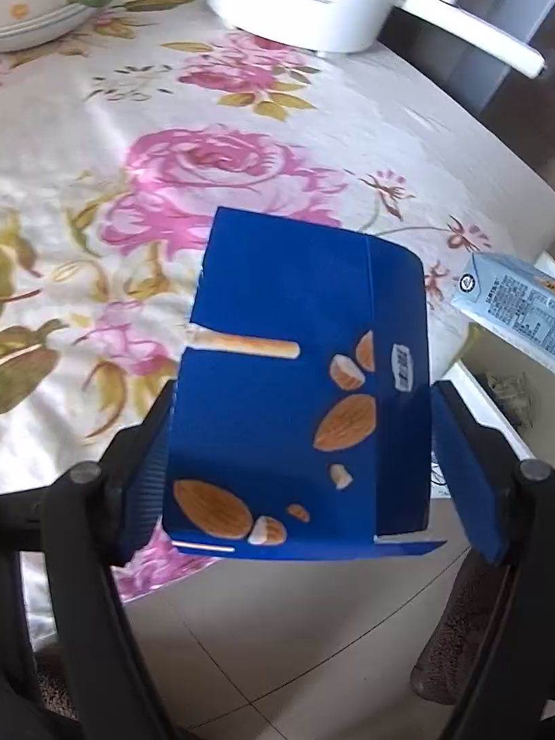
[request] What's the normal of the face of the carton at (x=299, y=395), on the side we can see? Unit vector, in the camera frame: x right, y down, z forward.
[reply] x=0.12, y=-0.32, z=-0.94
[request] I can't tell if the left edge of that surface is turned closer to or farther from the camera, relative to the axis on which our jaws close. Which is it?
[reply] Closer.
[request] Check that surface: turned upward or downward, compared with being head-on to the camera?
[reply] Up.
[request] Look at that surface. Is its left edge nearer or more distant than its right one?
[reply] Nearer.
